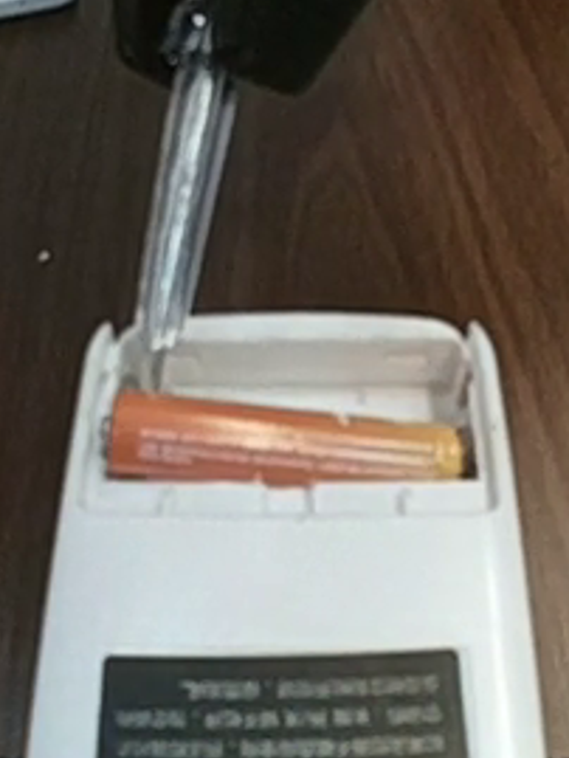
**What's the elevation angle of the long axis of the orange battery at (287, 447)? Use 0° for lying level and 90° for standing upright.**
7 degrees.

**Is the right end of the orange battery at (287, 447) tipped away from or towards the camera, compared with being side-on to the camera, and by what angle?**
Away by 1 degree.

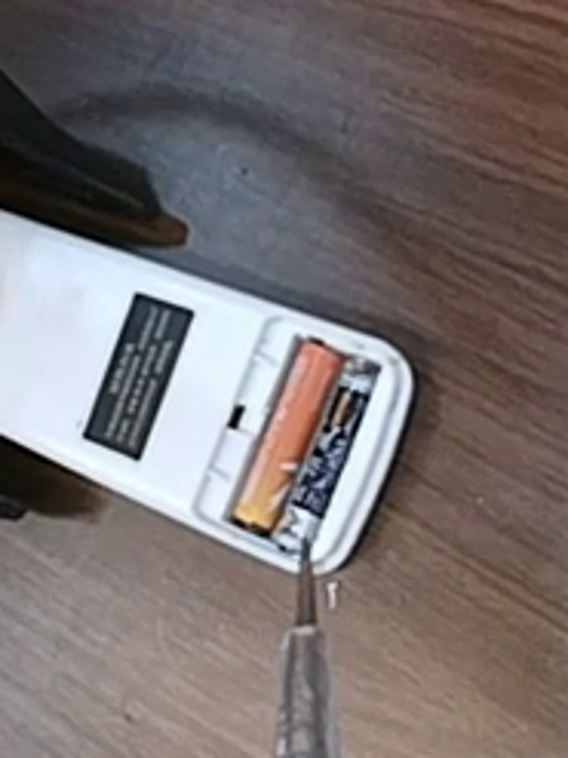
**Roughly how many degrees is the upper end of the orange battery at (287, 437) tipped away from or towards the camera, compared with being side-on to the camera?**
Towards by 3 degrees.

